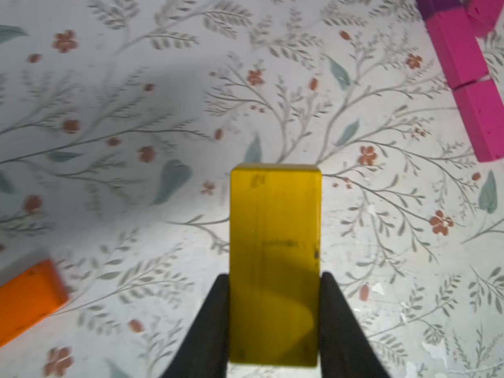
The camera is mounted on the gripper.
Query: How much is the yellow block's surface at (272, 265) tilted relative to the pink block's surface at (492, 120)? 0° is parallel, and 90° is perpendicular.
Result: 11 degrees
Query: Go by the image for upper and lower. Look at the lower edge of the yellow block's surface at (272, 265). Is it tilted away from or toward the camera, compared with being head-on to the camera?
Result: away
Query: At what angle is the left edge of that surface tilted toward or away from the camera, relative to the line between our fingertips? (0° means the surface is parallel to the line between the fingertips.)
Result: 0 degrees
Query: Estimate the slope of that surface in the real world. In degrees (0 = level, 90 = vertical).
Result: 12 degrees
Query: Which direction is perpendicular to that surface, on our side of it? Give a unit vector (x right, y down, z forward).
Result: x=-0.08, y=0.18, z=-0.98
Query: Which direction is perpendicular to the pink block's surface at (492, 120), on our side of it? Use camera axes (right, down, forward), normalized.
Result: x=0.03, y=0.03, z=-1.00
